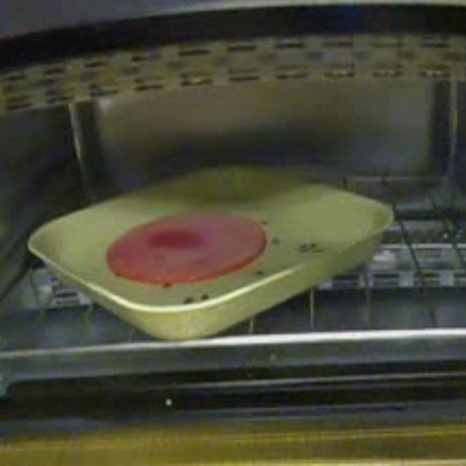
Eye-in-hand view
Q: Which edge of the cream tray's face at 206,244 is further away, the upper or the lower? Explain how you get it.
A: Normal (right, down, forward): (-0.10, -0.84, -0.54)
Result: the upper edge
